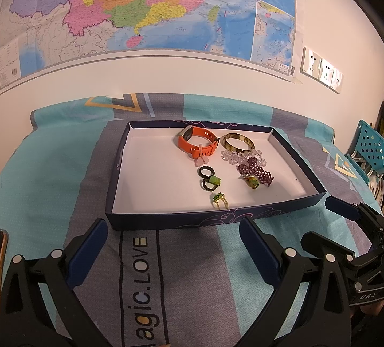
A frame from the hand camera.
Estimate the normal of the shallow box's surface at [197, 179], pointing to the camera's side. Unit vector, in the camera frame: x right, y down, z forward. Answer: x=0.14, y=-0.71, z=-0.69
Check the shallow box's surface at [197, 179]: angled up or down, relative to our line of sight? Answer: Up.
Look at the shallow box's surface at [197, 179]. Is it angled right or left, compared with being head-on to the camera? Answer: Right.
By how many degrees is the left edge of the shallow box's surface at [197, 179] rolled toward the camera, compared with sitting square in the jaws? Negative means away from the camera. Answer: 2
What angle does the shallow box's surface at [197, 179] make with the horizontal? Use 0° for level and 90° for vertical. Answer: 0°.
